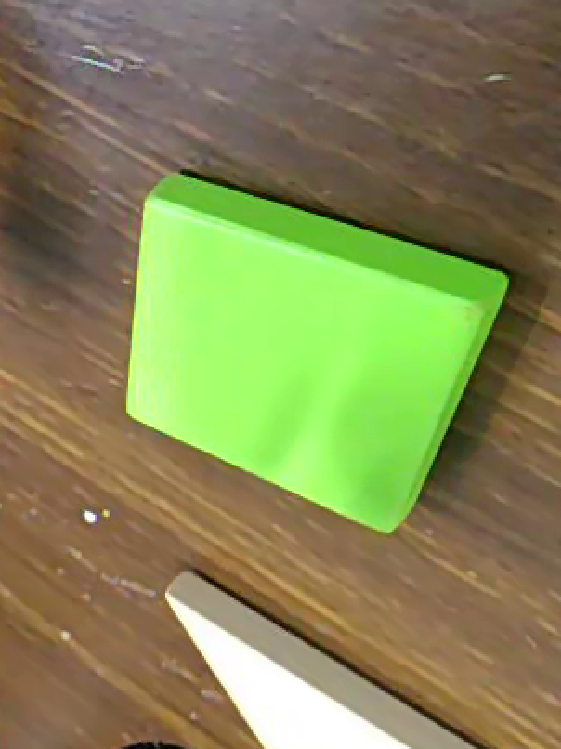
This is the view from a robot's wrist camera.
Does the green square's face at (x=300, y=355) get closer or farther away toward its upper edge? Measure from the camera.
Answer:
Closer.
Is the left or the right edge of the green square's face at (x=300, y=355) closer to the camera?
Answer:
The right edge.
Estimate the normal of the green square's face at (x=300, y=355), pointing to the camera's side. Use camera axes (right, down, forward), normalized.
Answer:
x=-0.46, y=0.57, z=-0.68
